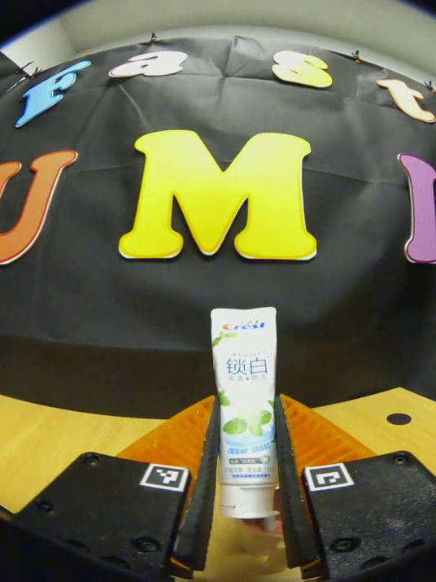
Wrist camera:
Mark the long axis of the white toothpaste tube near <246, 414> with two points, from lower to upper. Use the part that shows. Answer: <248, 518> and <245, 307>
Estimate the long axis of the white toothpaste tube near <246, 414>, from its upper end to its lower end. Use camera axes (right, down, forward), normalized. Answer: (-0.05, 0.87, -0.49)
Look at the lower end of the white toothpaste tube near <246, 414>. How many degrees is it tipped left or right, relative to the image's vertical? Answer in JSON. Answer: {"direction": "right", "degrees": 1}
